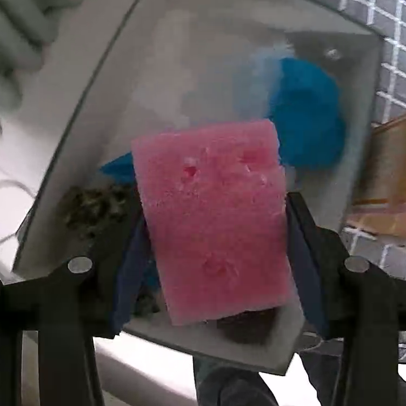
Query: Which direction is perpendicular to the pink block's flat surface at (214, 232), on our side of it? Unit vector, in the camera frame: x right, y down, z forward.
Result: (0.09, 0.29, -0.95)
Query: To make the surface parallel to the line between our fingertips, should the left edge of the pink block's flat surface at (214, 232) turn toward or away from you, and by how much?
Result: turn it 7° away from me
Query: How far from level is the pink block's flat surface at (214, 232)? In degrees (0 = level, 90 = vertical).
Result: 15°
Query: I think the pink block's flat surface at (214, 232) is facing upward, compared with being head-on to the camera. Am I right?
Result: no
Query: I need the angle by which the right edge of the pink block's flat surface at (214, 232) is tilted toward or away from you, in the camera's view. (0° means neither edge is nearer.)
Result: 8° away
